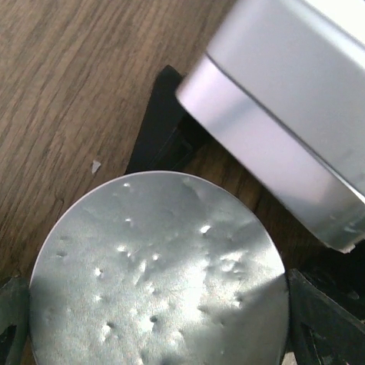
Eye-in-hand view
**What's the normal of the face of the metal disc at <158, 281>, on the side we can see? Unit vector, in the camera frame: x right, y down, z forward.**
(0.02, -0.29, -0.96)

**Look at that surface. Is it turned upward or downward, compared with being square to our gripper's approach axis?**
upward

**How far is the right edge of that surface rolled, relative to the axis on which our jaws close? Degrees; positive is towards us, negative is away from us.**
3

